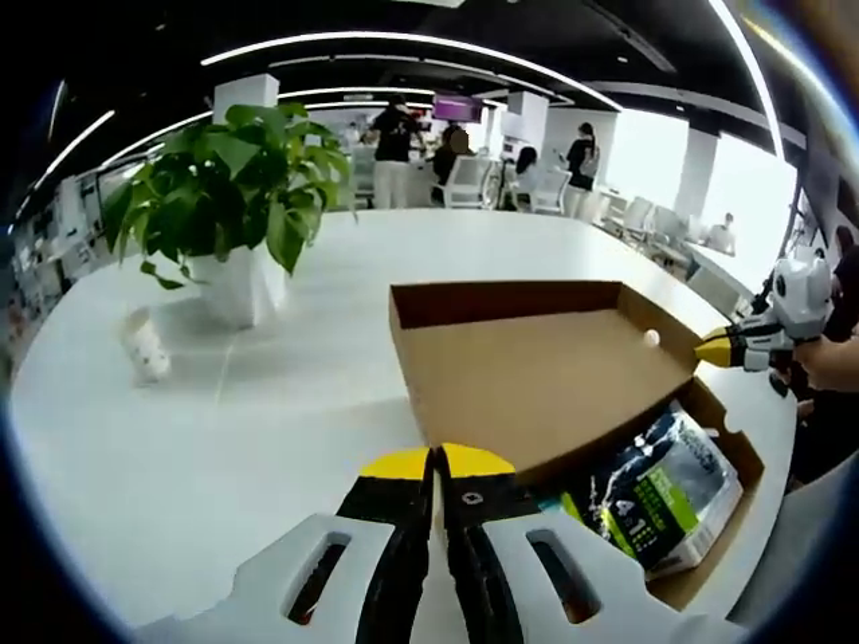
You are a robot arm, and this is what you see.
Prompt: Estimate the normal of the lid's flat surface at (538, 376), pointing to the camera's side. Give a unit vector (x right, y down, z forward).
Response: x=0.07, y=-0.81, z=-0.58

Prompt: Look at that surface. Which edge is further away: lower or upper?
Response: The upper edge

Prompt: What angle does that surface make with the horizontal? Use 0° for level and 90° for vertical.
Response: 1°

